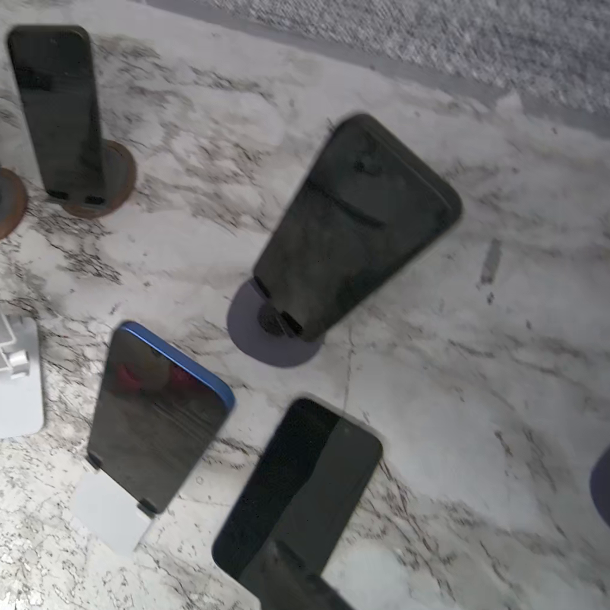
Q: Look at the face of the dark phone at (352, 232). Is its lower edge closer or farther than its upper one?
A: farther
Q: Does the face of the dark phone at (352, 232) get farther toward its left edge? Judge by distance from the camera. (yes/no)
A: yes
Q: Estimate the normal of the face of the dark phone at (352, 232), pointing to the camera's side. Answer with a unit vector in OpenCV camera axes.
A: x=-0.69, y=0.44, z=-0.57
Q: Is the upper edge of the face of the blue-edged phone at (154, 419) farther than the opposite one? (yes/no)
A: no
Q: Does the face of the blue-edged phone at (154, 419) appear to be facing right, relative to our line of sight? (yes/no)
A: no
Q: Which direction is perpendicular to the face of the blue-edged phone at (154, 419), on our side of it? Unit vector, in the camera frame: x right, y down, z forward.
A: x=-0.28, y=0.48, z=-0.83
